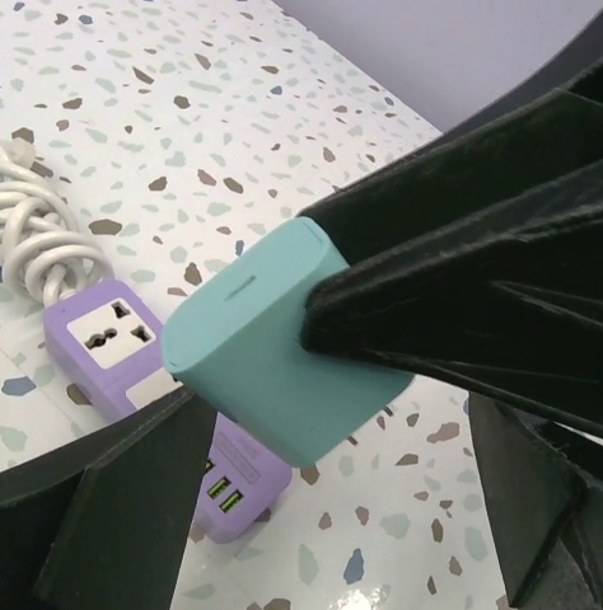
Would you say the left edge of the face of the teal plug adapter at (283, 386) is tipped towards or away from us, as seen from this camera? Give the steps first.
Normal (right, down, forward): (0.21, 0.33, -0.92)
Result: Towards

